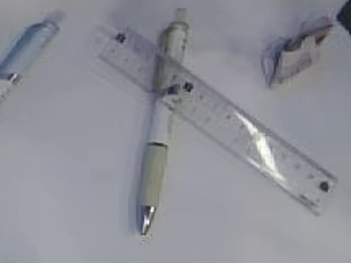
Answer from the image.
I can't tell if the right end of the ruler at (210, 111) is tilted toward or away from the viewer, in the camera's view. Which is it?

Away

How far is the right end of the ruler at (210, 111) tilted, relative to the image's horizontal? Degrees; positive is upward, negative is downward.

-36

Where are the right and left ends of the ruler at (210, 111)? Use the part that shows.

(332, 201) and (101, 31)

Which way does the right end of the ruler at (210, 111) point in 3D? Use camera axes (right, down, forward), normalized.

[0.76, 0.62, 0.21]

